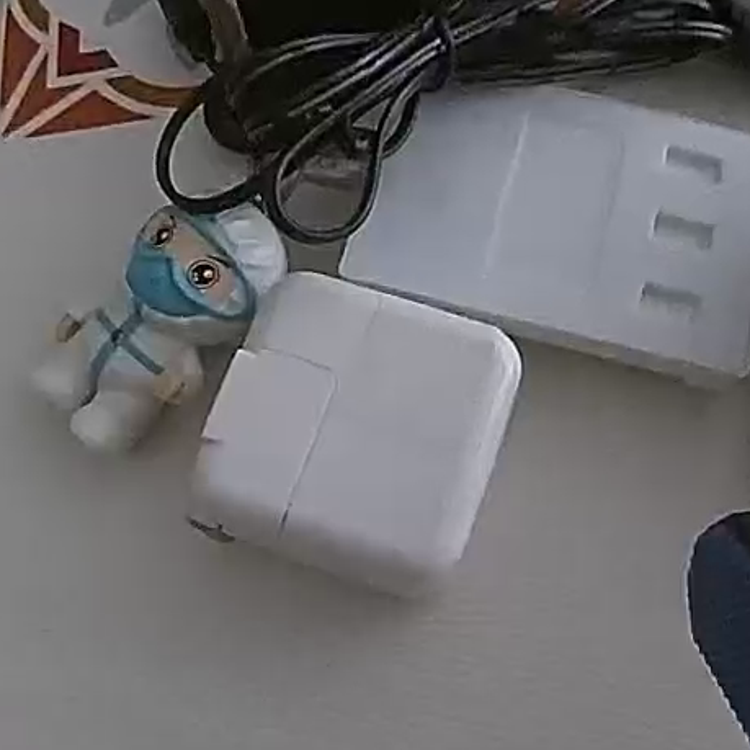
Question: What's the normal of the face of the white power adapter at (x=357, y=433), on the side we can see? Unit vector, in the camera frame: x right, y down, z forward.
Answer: [0.00, -0.27, -0.96]

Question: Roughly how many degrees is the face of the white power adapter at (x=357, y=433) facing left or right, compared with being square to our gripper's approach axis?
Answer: Left by 8°

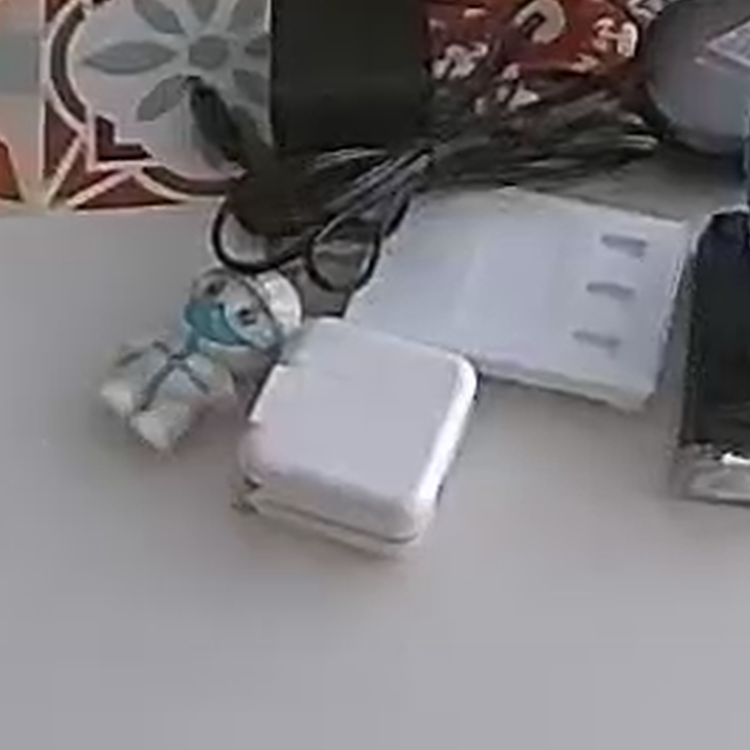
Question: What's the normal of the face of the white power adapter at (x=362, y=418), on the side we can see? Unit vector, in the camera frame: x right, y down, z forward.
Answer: [0.07, -0.45, -0.89]

